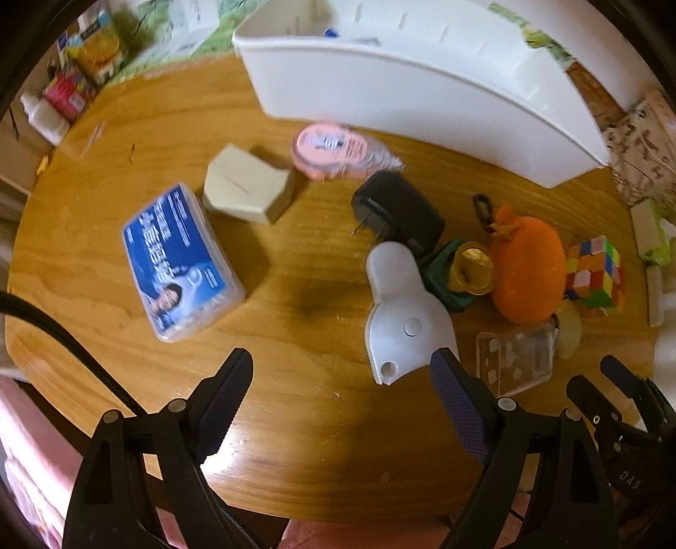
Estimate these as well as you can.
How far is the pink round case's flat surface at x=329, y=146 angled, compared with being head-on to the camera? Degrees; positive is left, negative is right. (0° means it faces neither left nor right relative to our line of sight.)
-4
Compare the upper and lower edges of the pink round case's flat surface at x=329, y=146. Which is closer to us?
lower
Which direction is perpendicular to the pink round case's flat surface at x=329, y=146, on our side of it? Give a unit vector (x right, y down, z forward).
x=0.08, y=-0.14, z=-0.99
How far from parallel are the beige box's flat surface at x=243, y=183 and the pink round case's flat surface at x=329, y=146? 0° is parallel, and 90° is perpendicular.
6 deg
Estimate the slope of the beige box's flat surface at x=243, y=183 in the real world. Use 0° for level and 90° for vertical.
6 deg
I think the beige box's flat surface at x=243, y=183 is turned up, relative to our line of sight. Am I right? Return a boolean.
true
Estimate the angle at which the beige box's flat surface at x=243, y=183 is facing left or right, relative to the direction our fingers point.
1 deg left
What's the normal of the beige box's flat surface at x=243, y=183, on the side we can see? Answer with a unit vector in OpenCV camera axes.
x=0.00, y=-0.09, z=-1.00
